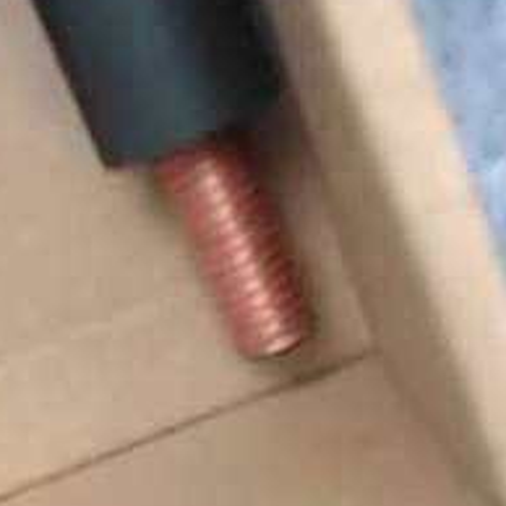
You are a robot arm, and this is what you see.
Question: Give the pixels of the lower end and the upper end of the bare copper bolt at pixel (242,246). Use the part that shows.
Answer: (286,351) and (197,140)

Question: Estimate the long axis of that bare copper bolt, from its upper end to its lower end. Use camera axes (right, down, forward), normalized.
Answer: [0.39, 0.91, 0.16]

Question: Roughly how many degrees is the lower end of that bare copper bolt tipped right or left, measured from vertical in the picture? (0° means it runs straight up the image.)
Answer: right by 23°

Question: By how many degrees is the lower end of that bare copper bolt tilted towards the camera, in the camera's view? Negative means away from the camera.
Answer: -9

